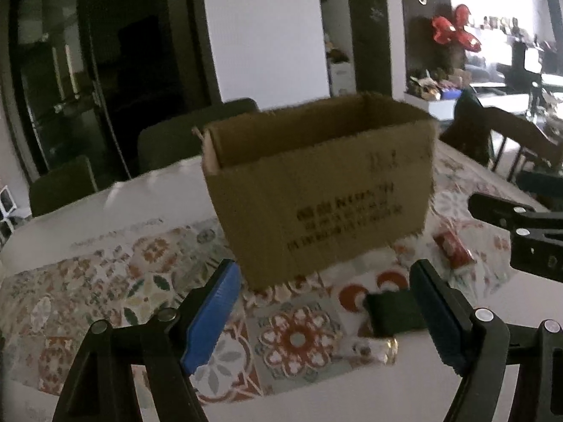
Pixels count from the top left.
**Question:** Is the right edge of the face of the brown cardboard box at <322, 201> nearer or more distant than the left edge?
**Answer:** more distant

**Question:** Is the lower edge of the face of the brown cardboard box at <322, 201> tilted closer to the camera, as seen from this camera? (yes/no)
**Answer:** no

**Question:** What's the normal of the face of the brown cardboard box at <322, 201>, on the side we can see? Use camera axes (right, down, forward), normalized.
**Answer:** [0.24, 0.56, -0.79]

